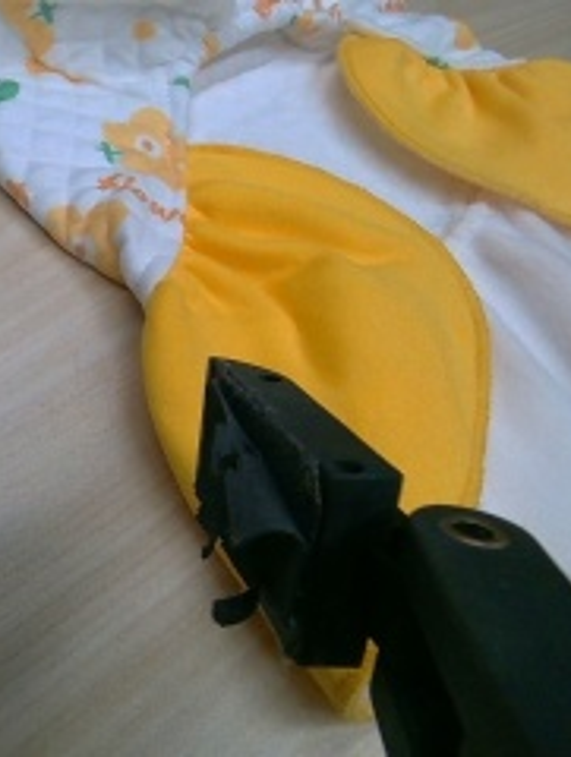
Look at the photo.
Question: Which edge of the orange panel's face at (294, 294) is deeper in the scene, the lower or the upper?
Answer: The upper edge.

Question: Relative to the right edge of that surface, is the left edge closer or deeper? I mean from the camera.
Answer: Closer.

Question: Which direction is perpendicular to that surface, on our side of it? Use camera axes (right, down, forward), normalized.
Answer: [0.34, -0.53, -0.78]

